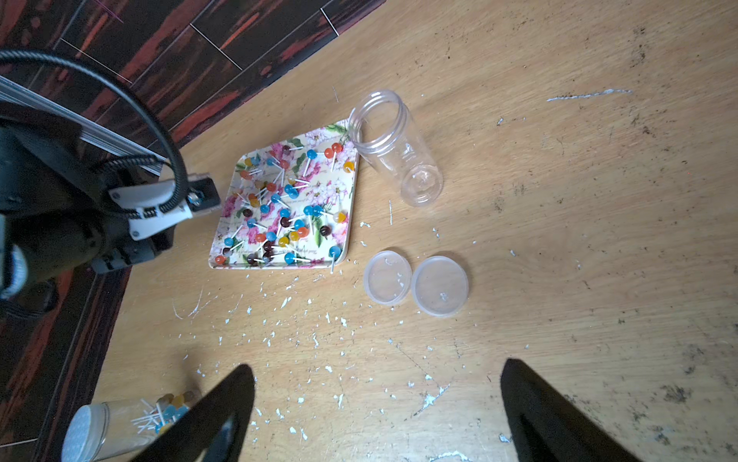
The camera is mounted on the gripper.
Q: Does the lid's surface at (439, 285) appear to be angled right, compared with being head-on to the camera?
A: No.
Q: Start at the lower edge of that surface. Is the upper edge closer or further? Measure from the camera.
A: Further.
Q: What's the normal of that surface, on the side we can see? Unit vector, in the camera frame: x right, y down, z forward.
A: x=-0.50, y=-0.32, z=-0.81
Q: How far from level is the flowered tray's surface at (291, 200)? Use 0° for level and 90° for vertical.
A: 0 deg.
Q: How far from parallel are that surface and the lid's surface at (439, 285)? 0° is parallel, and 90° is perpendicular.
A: 1 deg.
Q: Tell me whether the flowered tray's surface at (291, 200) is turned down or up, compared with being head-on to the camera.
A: Up.
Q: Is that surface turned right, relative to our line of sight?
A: No.
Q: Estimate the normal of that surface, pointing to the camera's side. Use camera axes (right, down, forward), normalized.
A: x=-0.49, y=-0.32, z=-0.81
